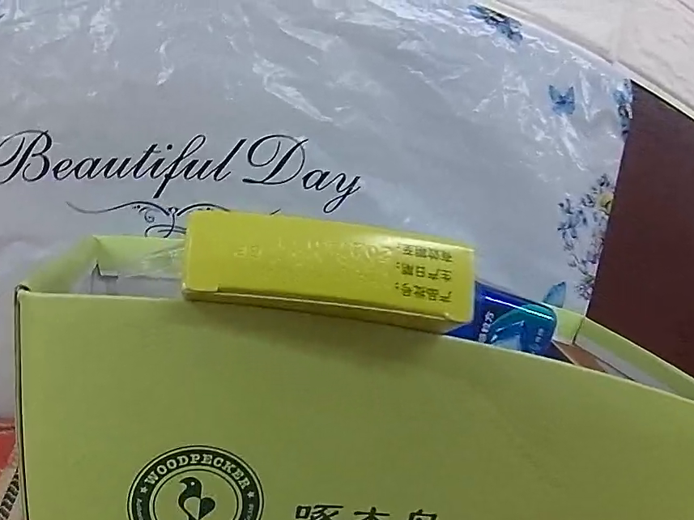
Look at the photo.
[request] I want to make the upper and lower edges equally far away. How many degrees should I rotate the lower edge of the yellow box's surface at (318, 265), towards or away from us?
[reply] Turn it 11 deg away from us.
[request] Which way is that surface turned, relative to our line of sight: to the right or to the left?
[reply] To the right.
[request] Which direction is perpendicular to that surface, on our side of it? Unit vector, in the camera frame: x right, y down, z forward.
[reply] [0.19, -0.20, -0.96]
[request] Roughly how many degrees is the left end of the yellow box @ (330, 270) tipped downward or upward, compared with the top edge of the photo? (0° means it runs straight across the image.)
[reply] 8 deg upward.
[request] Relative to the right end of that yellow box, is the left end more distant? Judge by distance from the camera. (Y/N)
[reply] N
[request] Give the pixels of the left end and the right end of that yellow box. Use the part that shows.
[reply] (184, 254) and (475, 297)
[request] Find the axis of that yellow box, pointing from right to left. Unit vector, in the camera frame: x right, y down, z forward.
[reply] [-0.97, -0.14, -0.17]
